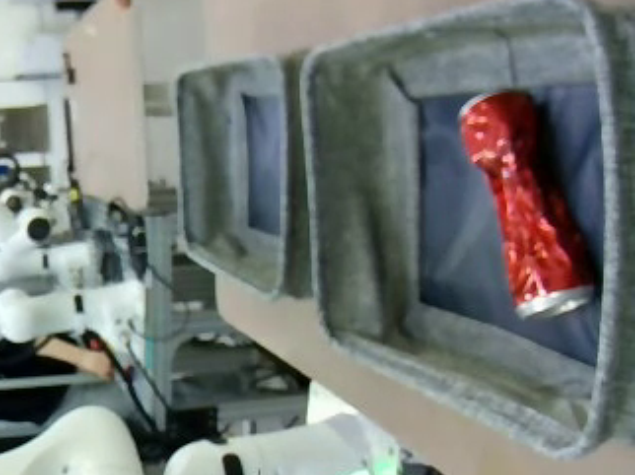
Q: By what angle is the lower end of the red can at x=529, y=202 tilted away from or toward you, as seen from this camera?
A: 14 degrees toward me
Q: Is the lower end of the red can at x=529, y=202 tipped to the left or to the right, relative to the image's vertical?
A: To the right
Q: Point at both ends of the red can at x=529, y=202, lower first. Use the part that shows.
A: x=563, y=313 and x=486, y=94
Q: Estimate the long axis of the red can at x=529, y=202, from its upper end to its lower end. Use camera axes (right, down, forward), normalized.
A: x=0.27, y=0.92, z=-0.28
